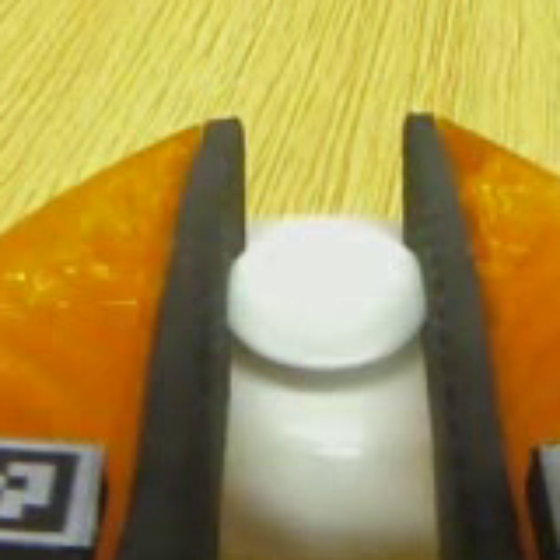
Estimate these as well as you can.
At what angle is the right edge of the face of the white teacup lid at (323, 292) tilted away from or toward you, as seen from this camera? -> away by 1°
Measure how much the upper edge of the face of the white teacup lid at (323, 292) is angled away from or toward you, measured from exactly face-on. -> away by 34°
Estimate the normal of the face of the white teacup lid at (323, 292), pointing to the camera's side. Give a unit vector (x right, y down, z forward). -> x=0.00, y=-0.57, z=-0.82
